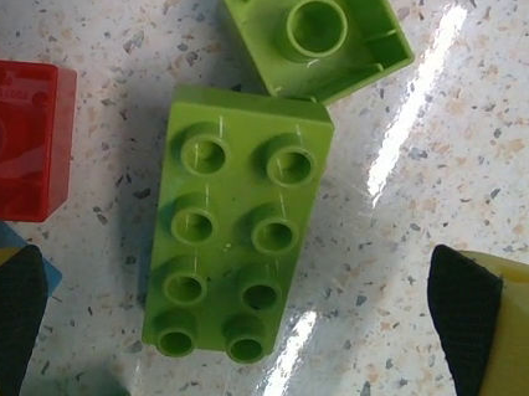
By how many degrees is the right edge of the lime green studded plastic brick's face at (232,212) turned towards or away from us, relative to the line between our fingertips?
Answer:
0°
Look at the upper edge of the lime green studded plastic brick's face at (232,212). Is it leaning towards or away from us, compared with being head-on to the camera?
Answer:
Towards us
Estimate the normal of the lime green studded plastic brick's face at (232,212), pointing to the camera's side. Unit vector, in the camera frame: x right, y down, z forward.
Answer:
(0.05, 0.51, -0.86)
